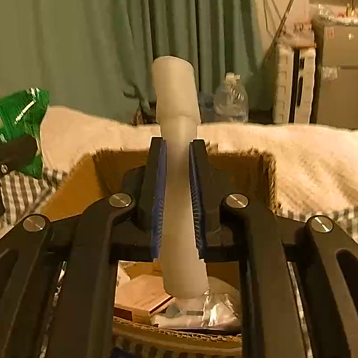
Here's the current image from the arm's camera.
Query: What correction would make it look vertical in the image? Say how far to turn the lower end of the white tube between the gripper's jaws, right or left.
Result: Turn it 1° left.
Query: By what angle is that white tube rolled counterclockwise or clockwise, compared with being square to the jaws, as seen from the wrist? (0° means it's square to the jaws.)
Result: 2° counterclockwise.
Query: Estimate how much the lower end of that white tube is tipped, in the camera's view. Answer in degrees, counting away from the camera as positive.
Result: 3
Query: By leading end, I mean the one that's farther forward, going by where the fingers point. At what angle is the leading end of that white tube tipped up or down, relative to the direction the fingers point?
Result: 56° up.
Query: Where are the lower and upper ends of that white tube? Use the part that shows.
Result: (181,298) and (175,56)
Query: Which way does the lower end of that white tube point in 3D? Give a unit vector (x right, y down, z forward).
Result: (0.02, 1.00, 0.05)
